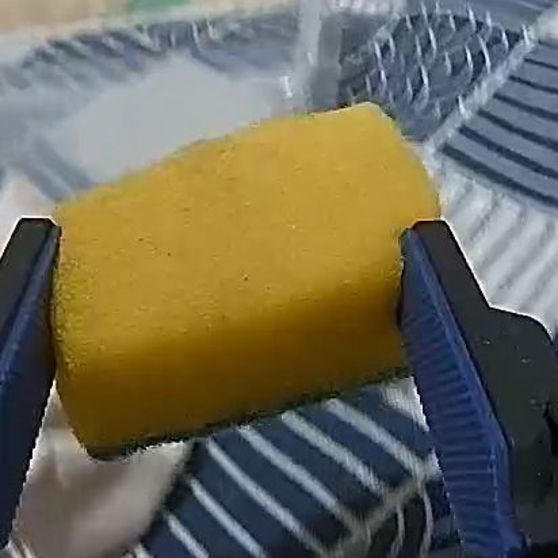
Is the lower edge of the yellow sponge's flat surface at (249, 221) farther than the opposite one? nope
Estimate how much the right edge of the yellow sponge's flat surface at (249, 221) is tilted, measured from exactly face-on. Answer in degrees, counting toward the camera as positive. 4
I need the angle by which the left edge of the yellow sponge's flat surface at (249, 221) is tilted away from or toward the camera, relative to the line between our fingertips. 4 degrees away
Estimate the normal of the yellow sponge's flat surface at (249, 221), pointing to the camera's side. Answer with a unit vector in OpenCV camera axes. [-0.03, -0.61, -0.79]
